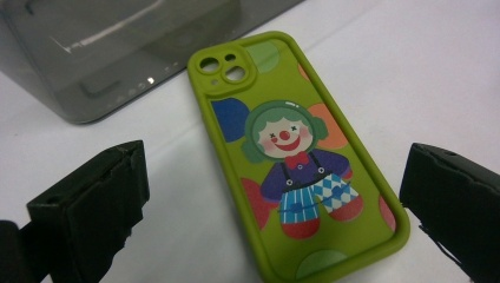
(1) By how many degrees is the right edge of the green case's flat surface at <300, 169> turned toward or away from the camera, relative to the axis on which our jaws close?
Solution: 0 degrees
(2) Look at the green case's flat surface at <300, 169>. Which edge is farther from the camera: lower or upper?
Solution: Upper
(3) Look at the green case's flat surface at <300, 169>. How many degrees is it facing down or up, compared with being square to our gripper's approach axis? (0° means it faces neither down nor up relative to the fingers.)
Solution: 44 degrees up
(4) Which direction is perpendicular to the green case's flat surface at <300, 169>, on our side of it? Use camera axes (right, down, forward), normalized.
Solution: (0.00, -0.45, -0.89)
